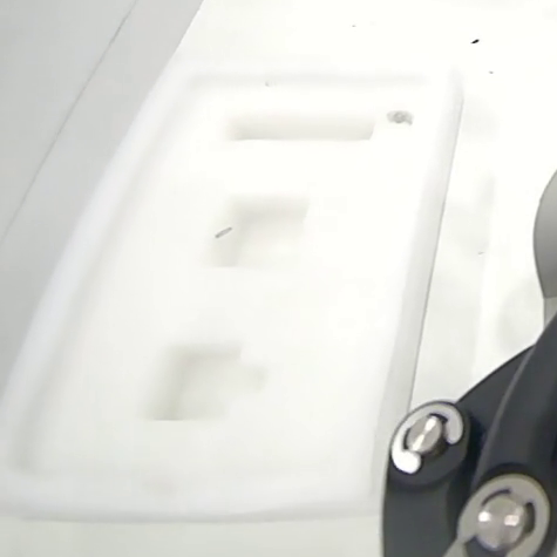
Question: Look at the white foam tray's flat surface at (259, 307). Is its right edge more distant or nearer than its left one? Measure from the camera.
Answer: nearer

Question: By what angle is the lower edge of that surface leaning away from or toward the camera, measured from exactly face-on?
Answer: toward the camera by 28°

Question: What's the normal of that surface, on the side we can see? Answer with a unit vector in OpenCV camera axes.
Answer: (-0.41, -0.45, -0.79)

